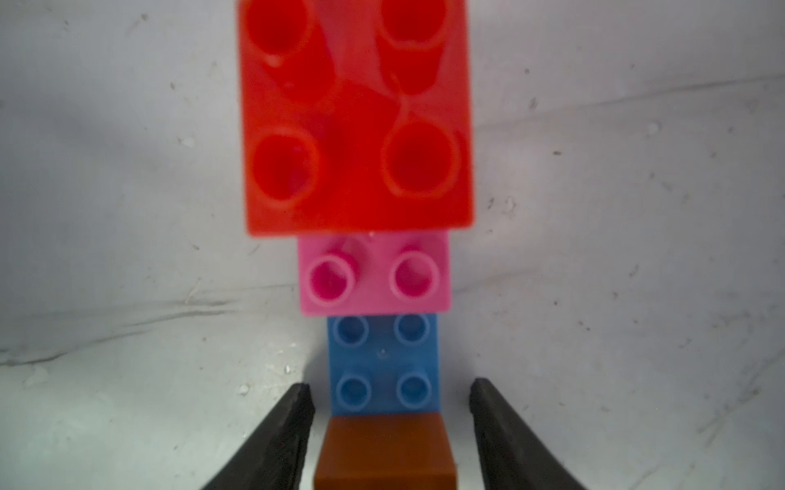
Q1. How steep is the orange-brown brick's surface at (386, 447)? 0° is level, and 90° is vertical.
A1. 87°

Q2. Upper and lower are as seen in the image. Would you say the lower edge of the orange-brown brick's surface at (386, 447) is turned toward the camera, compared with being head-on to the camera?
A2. Yes

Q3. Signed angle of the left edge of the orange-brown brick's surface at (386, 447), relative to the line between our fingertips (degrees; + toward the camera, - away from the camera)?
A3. -2

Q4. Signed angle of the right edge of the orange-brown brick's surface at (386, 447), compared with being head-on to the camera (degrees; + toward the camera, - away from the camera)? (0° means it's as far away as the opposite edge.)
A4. 3

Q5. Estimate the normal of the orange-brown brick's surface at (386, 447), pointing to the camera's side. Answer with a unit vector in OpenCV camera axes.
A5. (-0.03, -0.99, -0.12)

